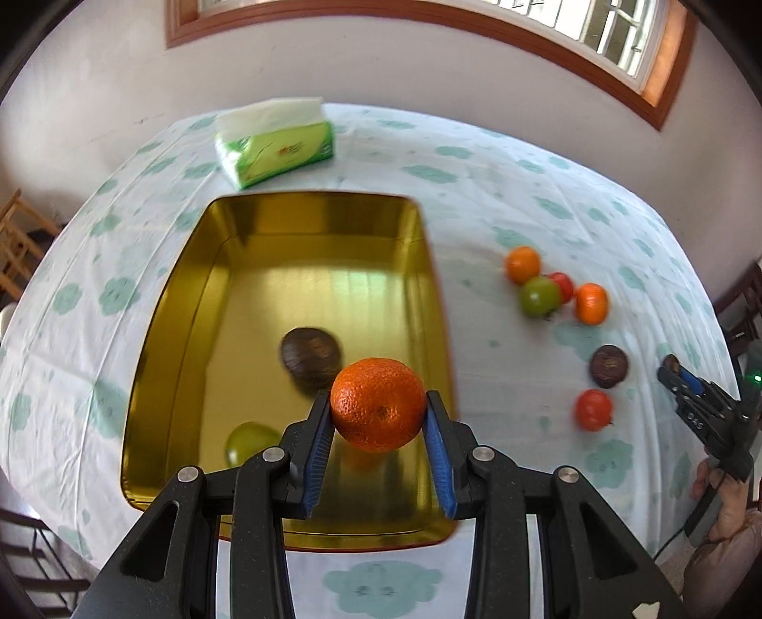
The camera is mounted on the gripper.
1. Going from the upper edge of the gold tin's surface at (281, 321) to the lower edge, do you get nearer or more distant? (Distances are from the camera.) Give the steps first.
Normal (right, down, forward): (0.12, -0.55, -0.83)
Result: Nearer.
